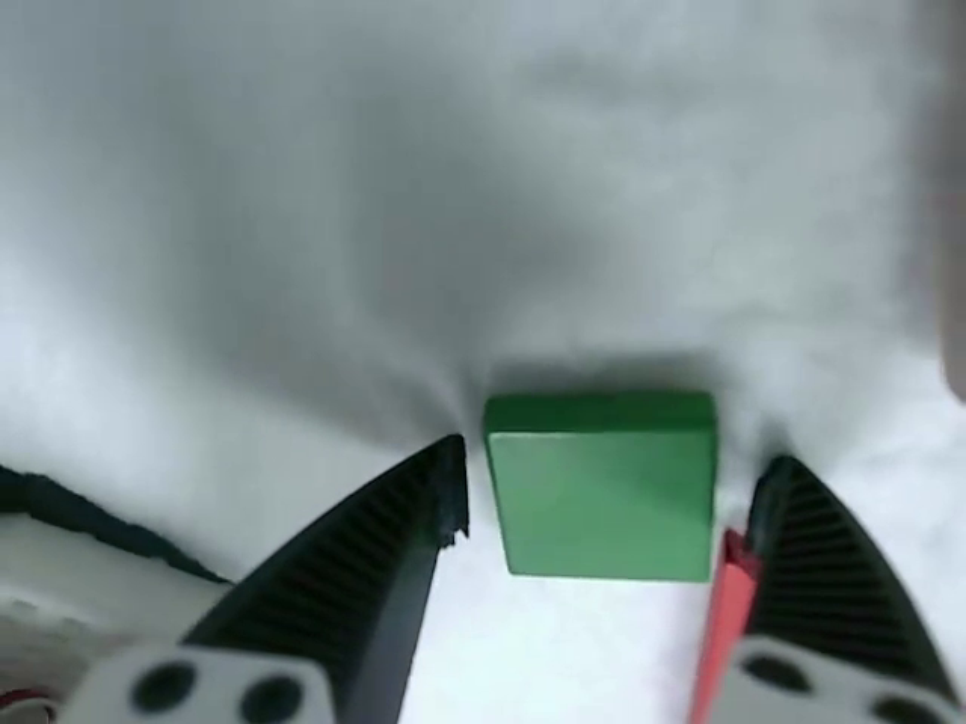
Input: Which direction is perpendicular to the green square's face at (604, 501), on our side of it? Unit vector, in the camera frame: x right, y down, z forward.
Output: [-0.10, 0.51, -0.85]
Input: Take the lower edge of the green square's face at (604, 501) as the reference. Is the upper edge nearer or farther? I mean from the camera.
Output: nearer
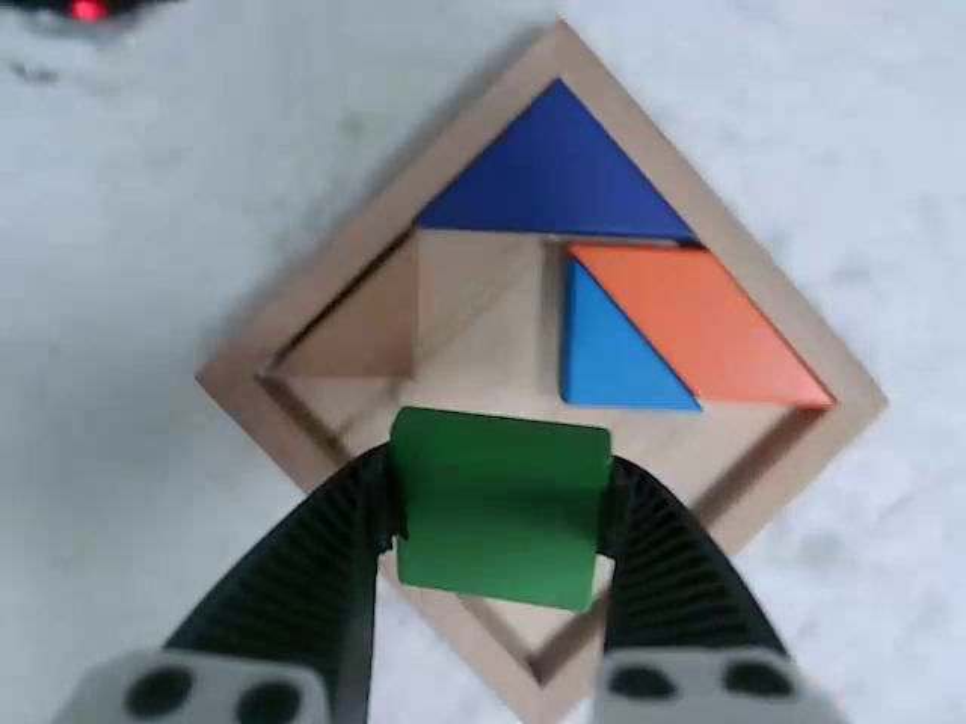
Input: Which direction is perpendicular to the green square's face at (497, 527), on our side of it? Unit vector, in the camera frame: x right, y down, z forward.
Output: [-0.17, 0.39, -0.91]
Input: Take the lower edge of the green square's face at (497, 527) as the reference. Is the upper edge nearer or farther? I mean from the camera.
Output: nearer
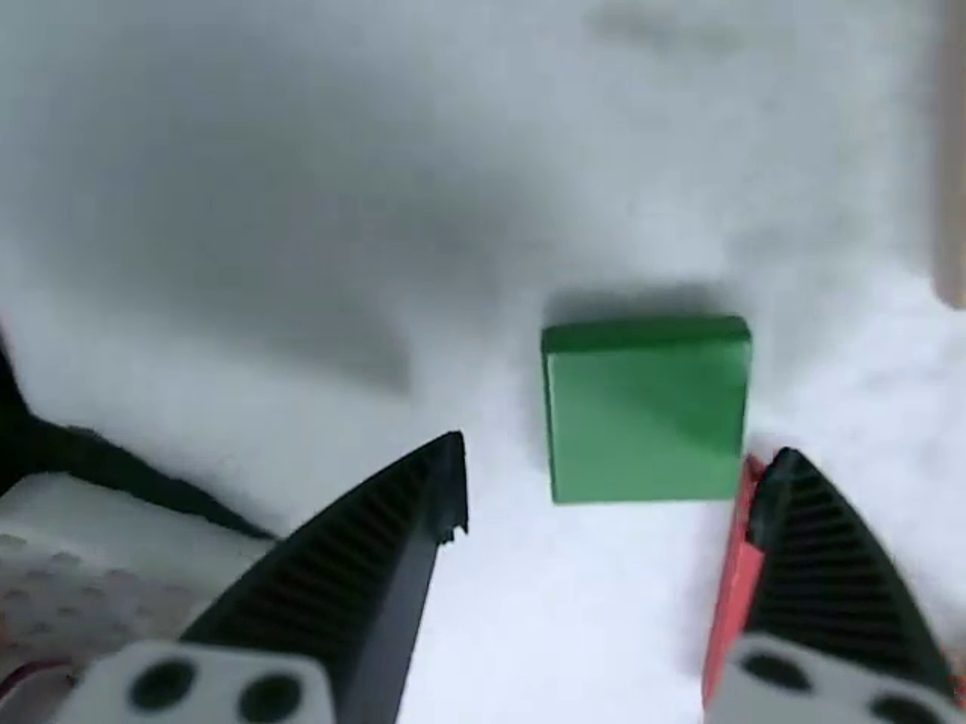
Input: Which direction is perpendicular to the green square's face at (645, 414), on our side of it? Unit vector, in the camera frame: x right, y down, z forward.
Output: [0.01, 0.46, -0.89]
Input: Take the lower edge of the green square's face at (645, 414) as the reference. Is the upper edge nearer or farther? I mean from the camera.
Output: nearer
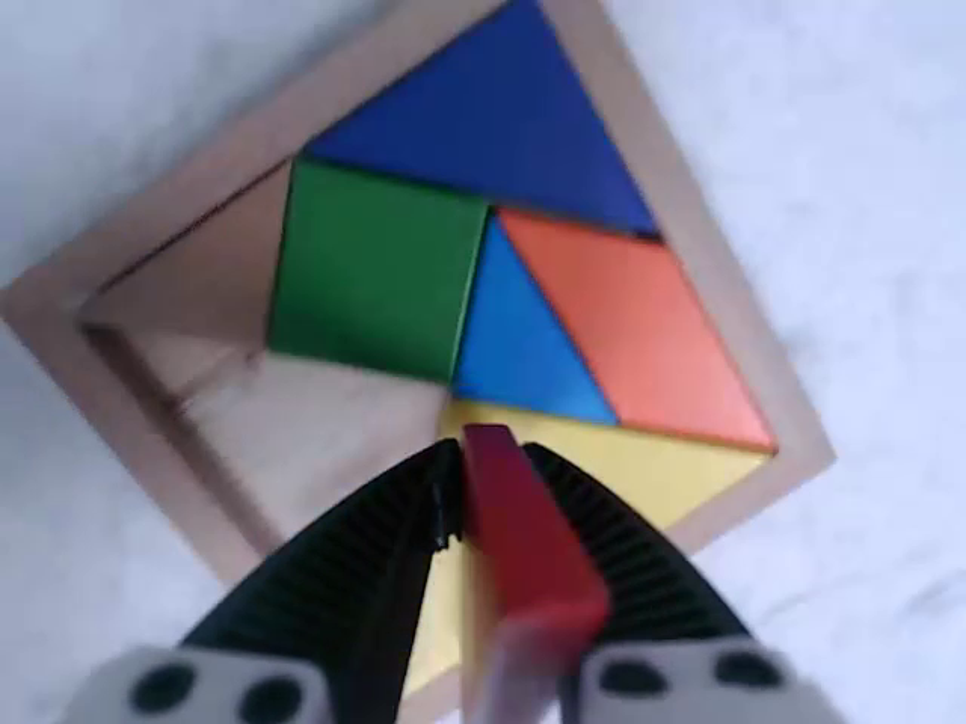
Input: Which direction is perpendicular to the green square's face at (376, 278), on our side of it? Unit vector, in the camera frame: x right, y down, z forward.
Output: [0.13, 0.26, -0.96]
